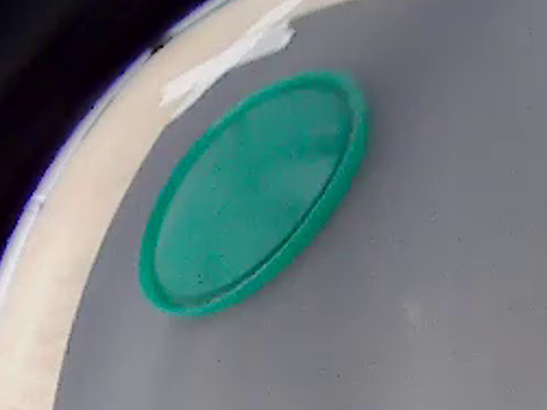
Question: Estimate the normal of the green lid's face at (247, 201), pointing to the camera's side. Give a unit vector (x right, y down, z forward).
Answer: x=-0.55, y=-0.44, z=-0.71

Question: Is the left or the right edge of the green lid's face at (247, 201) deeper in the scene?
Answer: Left.

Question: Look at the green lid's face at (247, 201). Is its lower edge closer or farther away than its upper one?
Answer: Closer.

